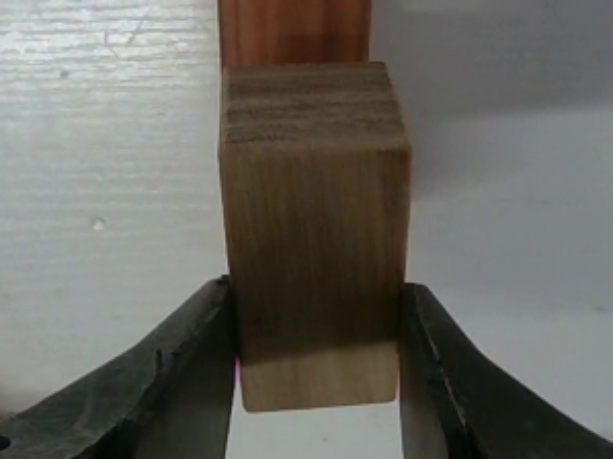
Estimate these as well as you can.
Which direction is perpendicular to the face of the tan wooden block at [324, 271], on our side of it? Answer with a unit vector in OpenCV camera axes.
(0.01, 0.56, -0.83)
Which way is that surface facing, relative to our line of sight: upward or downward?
Down.
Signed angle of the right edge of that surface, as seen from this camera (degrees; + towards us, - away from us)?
-2
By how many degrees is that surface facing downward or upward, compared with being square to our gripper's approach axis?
18° up.
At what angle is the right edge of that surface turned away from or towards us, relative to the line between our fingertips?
4° away.
